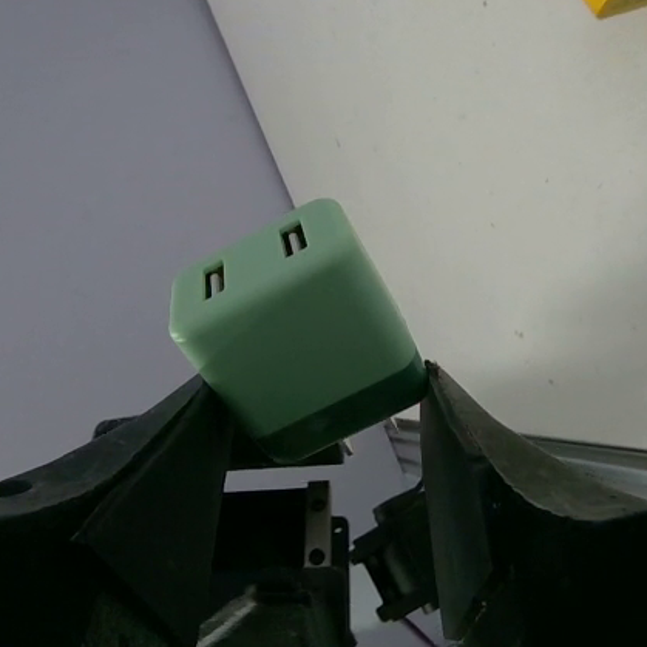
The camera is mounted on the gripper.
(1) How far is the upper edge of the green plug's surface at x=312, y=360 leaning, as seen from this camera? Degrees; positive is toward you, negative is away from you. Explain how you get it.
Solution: Normal (right, down, forward): [0.13, 0.54, -0.83]
Result: 37
